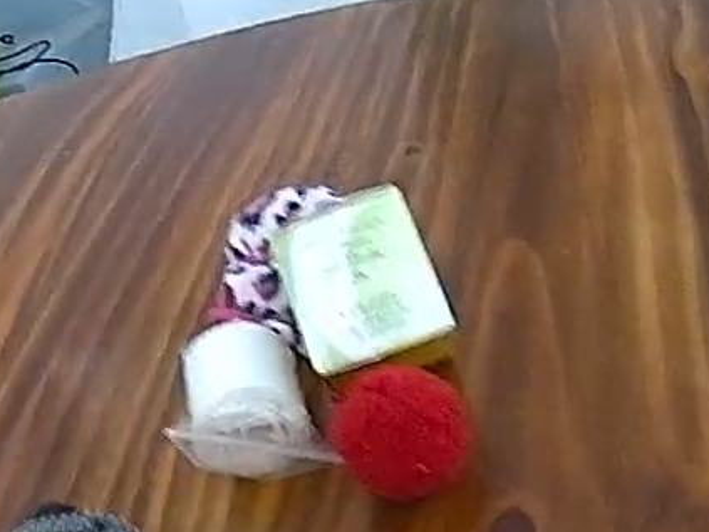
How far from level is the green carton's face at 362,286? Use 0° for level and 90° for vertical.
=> 38 deg
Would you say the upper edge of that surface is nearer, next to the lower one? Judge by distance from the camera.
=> nope
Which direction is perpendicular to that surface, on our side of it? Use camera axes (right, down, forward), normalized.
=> (-0.05, -0.31, -0.95)
